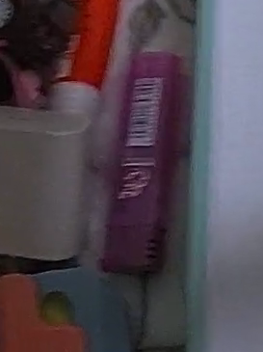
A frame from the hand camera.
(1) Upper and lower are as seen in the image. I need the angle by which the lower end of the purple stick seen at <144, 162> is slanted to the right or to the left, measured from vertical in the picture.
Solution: 6 deg left
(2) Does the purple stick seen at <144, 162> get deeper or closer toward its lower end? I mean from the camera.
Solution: closer
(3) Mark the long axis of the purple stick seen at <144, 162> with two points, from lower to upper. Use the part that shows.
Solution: <132, 275> and <157, 49>
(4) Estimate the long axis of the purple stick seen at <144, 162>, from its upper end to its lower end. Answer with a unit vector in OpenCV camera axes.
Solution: (-0.11, 0.92, -0.36)
